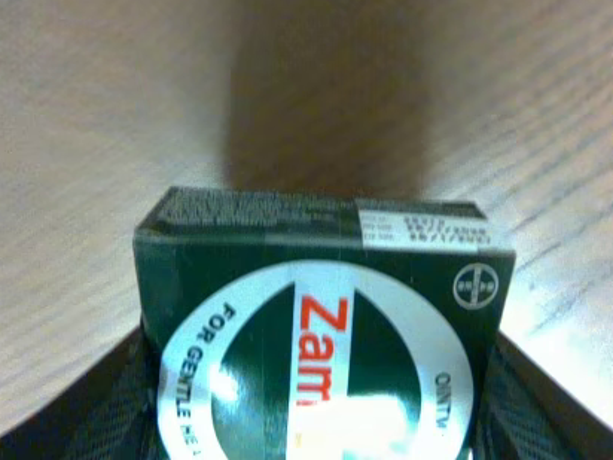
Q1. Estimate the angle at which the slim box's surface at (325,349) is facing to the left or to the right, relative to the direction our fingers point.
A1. 2 degrees right

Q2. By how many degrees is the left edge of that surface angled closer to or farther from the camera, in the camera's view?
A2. 2 degrees closer

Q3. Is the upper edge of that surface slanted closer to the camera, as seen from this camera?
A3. yes

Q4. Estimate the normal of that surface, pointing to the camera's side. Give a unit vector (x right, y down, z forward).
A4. [0.00, 0.30, -0.95]

